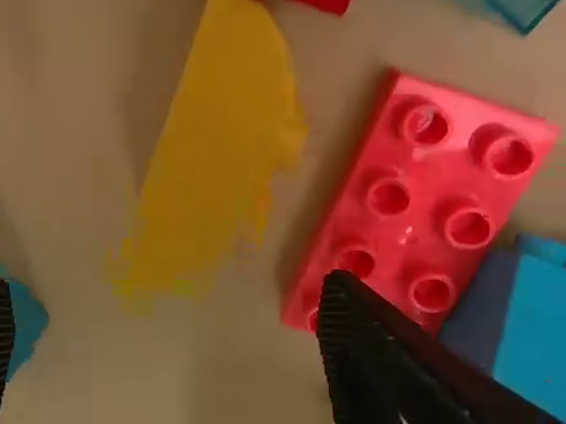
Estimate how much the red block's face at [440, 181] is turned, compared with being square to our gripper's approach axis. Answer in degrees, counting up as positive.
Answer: 15
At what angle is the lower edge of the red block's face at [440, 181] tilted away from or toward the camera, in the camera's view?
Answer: away by 18 deg
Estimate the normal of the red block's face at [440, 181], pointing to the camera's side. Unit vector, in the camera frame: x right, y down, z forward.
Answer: [0.02, 0.36, -0.93]
